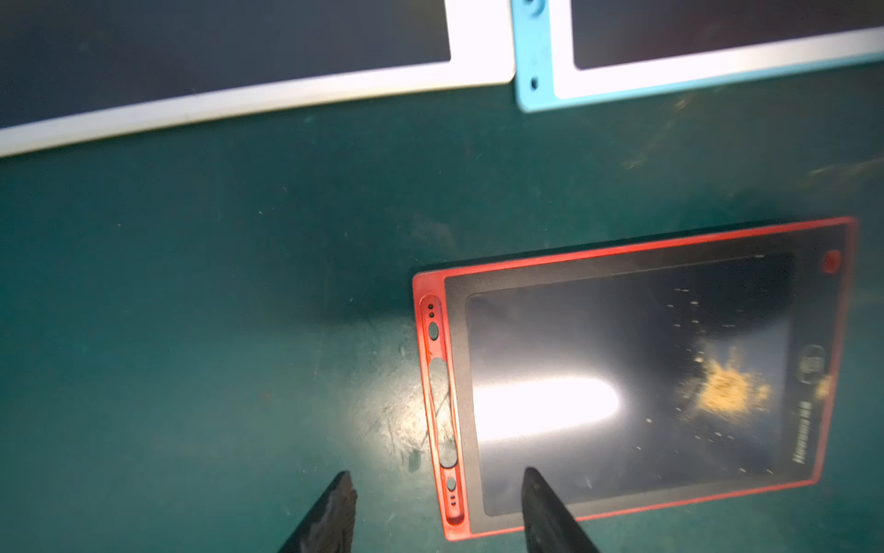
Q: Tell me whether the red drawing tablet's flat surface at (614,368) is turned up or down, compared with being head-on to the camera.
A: down
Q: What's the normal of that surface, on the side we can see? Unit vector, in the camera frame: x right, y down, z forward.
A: [0.06, 0.15, -0.99]
